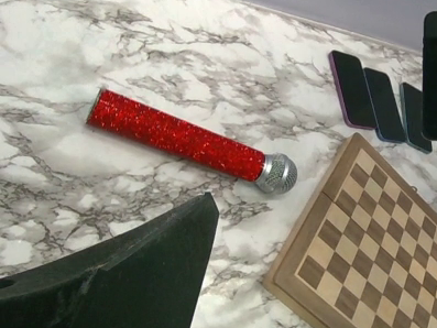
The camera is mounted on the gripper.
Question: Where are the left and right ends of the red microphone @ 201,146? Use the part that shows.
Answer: 93,106 and 295,181

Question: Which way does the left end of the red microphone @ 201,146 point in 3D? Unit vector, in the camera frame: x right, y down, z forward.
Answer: [-0.90, -0.34, -0.27]

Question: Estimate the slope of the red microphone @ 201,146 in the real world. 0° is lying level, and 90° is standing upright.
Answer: 3 degrees

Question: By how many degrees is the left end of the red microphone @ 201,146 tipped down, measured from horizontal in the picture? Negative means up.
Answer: -20

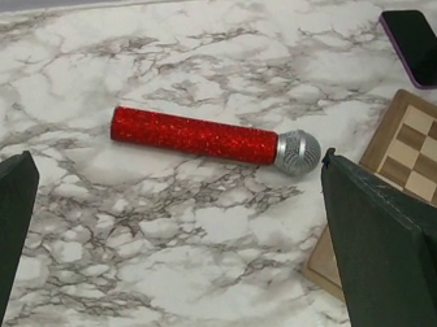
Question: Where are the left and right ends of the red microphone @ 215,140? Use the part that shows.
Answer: 111,123 and 320,158

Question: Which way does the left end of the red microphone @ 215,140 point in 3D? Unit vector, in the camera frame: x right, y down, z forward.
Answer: [-0.99, -0.16, -0.02]

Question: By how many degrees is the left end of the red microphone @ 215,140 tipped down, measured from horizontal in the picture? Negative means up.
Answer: -10

